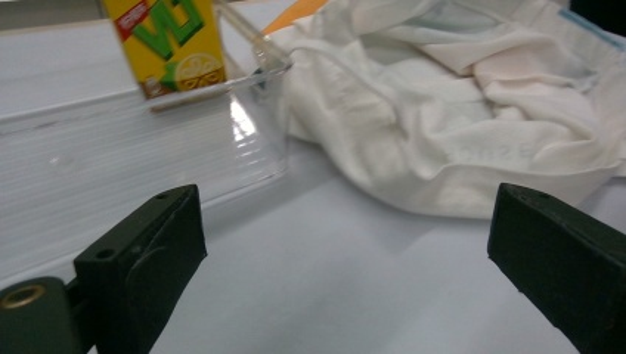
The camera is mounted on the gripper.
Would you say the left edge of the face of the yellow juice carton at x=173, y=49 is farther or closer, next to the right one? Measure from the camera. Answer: closer
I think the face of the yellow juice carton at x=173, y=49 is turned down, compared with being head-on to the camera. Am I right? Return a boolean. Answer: true
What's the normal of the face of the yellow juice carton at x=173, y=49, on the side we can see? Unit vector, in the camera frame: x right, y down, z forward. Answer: (0.49, 0.64, -0.59)
